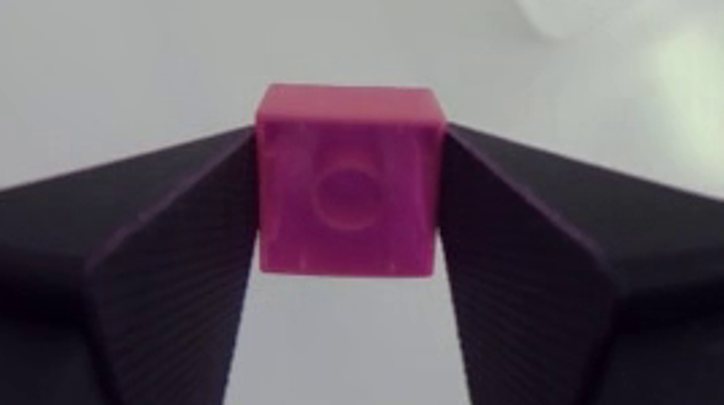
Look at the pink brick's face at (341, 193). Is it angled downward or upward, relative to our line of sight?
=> Down
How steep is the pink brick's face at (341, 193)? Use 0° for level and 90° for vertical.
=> 29°
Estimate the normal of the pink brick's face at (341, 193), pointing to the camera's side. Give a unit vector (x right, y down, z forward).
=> [0.02, 0.43, -0.90]
